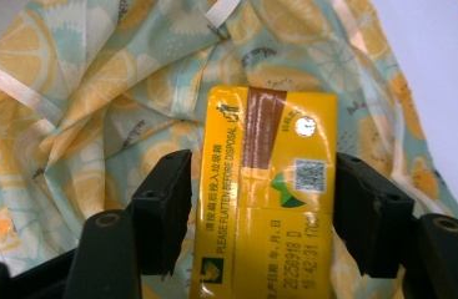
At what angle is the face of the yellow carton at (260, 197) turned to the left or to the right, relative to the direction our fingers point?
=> Right by 3°.
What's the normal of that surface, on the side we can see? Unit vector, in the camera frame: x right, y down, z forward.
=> [0.04, -0.15, -0.99]
